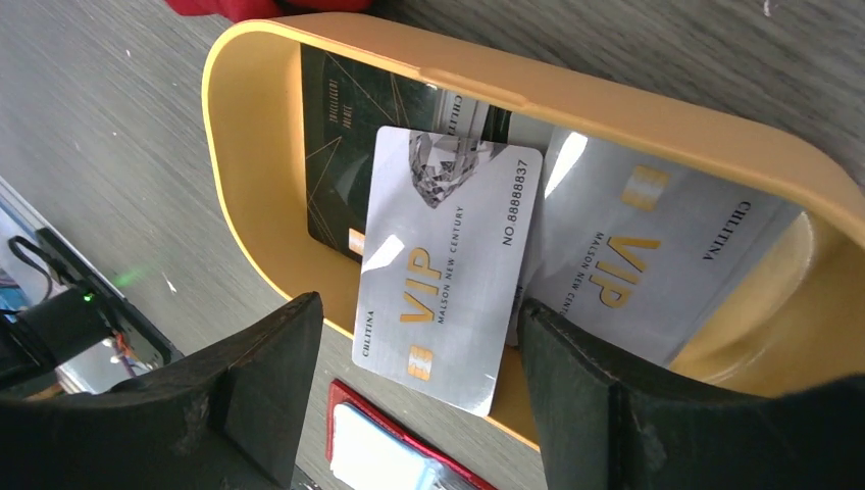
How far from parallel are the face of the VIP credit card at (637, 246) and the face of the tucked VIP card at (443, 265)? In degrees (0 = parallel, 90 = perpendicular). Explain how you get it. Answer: Normal (right, down, forward): x=-0.44, y=0.45, z=-0.78
Other normal: x=-0.41, y=0.15, z=-0.90
Result: 19°
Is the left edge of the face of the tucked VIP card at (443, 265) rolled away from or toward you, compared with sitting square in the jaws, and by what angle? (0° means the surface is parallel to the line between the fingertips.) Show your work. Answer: Normal (right, down, forward): x=-0.41, y=0.15, z=-0.90
Line between the fingertips: x=1.00, y=0.00, z=0.02
Result: 25° away
